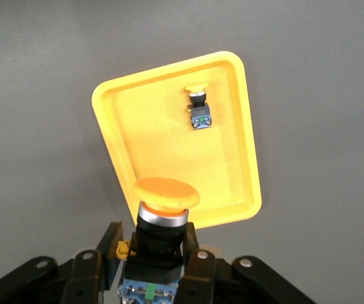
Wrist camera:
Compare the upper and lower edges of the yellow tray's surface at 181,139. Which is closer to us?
upper
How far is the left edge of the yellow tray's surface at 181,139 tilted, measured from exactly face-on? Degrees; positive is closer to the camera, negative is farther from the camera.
3
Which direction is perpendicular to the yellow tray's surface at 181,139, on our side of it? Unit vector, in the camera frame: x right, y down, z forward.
x=0.05, y=0.35, z=-0.93
